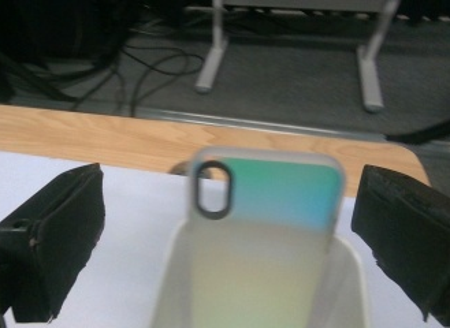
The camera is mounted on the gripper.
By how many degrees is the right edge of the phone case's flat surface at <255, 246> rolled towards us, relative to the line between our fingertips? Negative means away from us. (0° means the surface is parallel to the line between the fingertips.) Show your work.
Normal (right, down, forward): (-0.07, 0.37, -0.93)
Line between the fingertips: (1.00, 0.01, 0.10)
Result: 9
